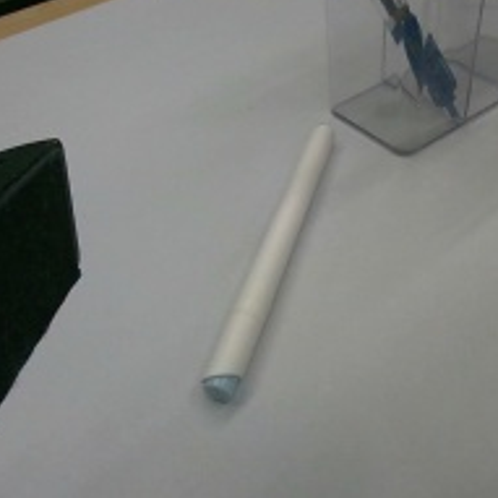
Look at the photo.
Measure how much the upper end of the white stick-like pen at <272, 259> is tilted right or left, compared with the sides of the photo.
23° right
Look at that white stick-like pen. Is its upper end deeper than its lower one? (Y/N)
Y
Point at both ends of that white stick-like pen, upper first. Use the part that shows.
<327, 126> and <212, 399>
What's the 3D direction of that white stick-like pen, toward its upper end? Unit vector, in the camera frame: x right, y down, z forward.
x=0.34, y=-0.72, z=0.61
